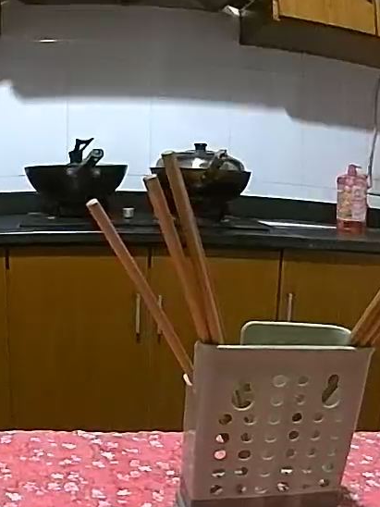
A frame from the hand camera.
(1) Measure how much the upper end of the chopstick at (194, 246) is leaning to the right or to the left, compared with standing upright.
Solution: to the left by 18°
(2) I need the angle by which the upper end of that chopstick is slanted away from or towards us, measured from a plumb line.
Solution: towards us by 9°
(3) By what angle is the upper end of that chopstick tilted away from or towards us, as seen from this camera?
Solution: towards us by 14°
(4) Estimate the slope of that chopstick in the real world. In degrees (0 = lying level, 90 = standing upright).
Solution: 71°
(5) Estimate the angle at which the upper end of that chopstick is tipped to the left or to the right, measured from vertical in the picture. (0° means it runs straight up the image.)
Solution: to the left by 15°
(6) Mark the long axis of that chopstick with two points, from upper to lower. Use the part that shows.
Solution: (167, 151) and (220, 342)
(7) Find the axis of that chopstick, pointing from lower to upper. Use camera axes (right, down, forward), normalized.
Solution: (-0.25, -0.94, -0.24)
